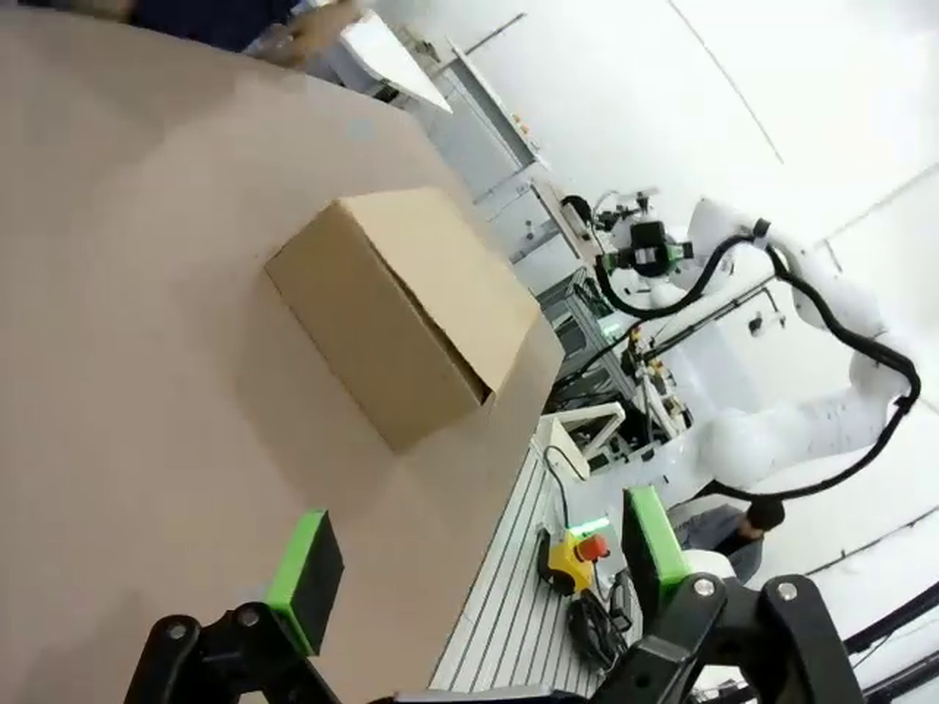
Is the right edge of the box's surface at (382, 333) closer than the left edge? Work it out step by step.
Normal (right, down, forward): [-0.26, 0.27, -0.93]
Result: Yes
